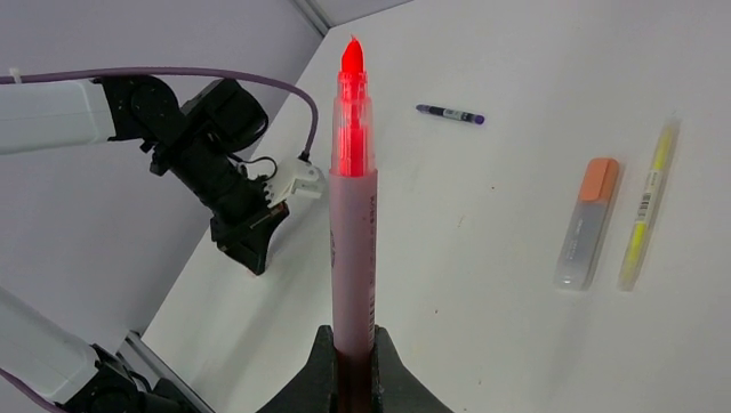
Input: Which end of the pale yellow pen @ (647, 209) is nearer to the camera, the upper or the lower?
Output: lower
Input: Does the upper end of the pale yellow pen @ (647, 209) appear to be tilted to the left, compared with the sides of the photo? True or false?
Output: false
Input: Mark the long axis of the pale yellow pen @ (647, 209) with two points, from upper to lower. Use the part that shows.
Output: (671, 120) and (625, 290)
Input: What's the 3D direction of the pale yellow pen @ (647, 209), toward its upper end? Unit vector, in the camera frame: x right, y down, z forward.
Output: x=0.39, y=-0.84, z=0.38
